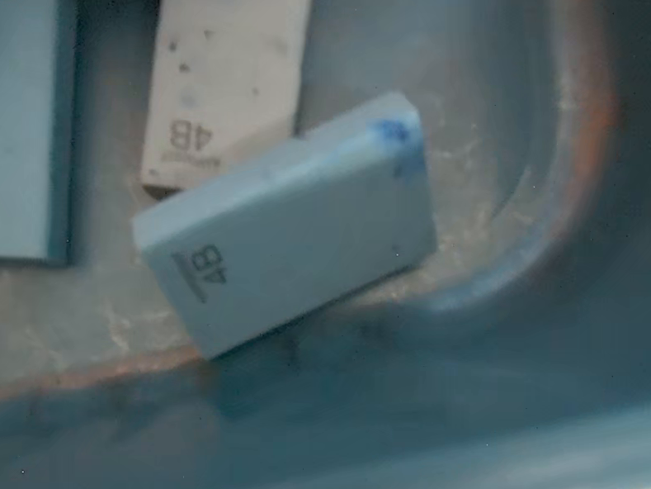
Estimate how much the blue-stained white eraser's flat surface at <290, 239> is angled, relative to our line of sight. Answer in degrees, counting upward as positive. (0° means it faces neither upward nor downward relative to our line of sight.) -29
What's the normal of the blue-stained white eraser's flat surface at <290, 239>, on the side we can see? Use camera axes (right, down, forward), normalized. [0.26, 0.48, -0.84]
